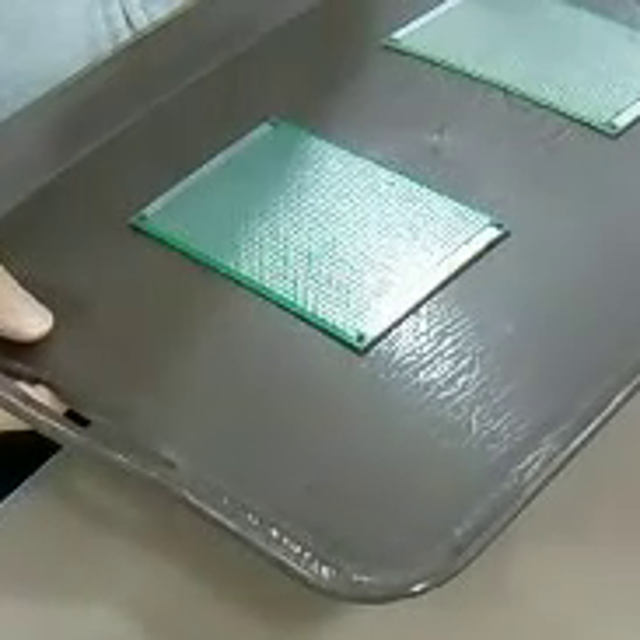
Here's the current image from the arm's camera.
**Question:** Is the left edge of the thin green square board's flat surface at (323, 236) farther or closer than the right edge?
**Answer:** farther

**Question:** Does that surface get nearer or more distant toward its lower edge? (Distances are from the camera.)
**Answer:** nearer

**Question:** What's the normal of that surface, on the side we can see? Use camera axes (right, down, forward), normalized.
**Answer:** x=-0.13, y=-0.71, z=-0.69

